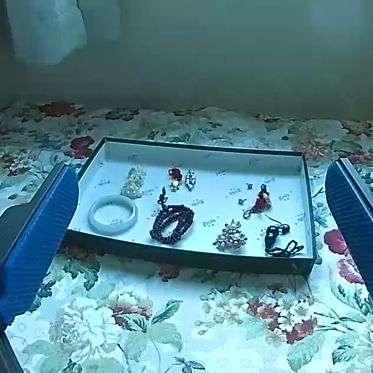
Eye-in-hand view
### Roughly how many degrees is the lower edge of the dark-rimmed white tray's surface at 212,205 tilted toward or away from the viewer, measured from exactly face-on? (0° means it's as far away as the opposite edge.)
Toward by 45°

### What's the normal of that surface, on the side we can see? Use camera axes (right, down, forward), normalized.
x=-0.04, y=-0.74, z=-0.67

